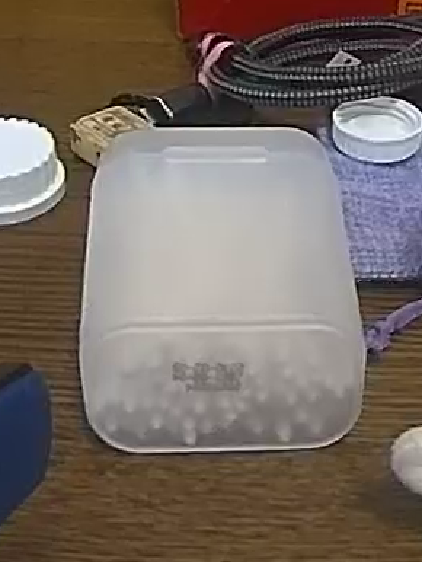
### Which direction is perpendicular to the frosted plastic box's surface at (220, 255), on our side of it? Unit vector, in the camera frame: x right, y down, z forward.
(0.04, -0.71, -0.71)

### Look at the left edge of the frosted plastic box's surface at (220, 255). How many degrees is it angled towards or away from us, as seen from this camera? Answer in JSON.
{"direction": "towards", "degrees": 4}

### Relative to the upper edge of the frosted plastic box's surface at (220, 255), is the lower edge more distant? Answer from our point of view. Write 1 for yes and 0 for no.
0

